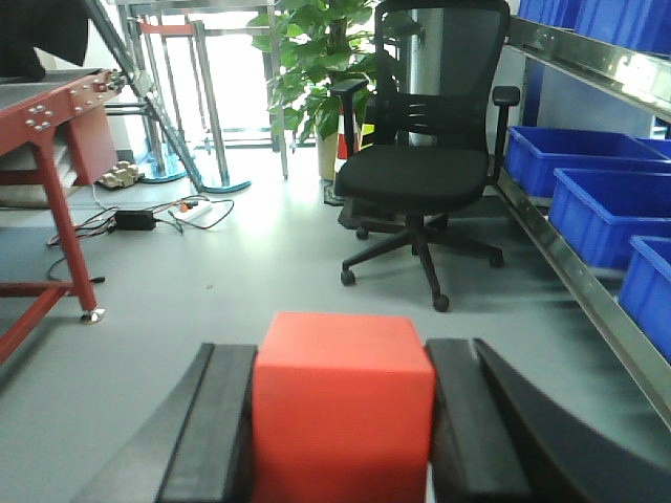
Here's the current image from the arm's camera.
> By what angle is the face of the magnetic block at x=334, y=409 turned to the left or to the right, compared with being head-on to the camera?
0 degrees.
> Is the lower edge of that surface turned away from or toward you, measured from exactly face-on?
Away from me.
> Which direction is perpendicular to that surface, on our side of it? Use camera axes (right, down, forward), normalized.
(-0.01, 0.16, -0.99)
